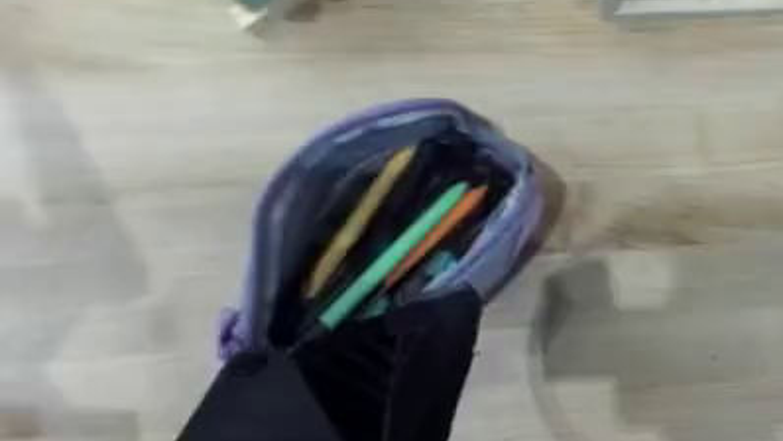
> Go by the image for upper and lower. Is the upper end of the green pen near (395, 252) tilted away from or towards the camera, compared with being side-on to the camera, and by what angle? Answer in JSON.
{"direction": "away", "degrees": 9}
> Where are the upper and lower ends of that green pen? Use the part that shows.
(464, 183) and (322, 326)
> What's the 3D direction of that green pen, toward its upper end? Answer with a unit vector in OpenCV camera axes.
(0.68, -0.71, 0.18)
